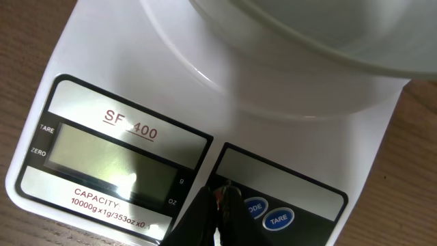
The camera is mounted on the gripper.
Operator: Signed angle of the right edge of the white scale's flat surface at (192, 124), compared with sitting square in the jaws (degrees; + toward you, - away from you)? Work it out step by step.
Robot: Normal (right, down, forward): (0.09, 0.11, -0.99)
Line between the fingertips: (1.00, 0.01, -0.01)
Result: -6
